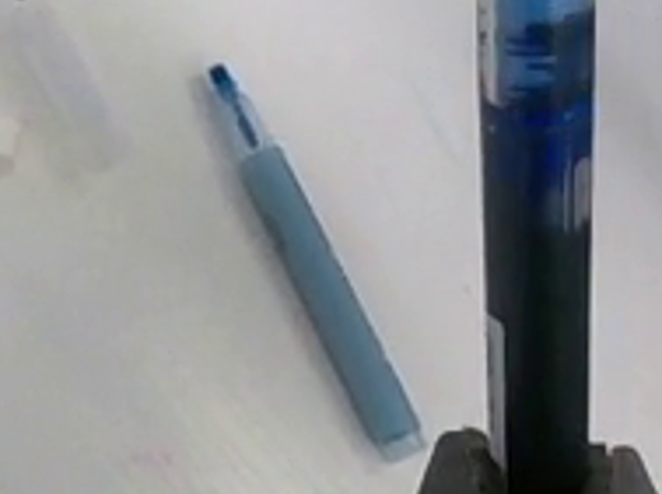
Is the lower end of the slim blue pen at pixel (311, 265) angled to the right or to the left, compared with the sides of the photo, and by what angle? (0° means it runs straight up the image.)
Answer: 26 deg right
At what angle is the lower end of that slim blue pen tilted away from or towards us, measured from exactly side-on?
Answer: 14 deg towards
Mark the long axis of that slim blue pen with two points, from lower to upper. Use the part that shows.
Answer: (406, 456) and (213, 67)
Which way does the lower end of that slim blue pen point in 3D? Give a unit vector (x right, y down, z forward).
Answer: [0.43, 0.87, -0.24]
